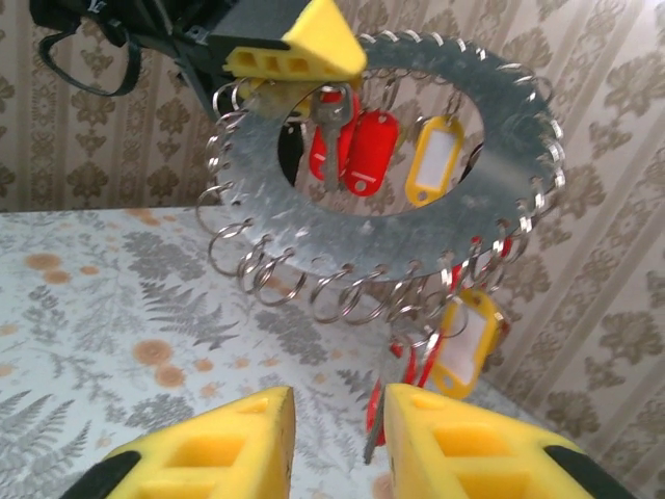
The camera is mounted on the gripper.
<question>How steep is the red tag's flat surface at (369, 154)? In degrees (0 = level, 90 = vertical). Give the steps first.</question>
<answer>Normal (right, down, forward): x=-0.06, y=0.46, z=-0.89
Up: x=0.31, y=-0.87, z=-0.39
Result: 86 degrees</answer>
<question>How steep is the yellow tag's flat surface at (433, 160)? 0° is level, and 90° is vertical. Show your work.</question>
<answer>Normal (right, down, forward): x=-0.48, y=0.21, z=-0.85
Up: x=0.31, y=-0.87, z=-0.39
Result: 90 degrees</answer>
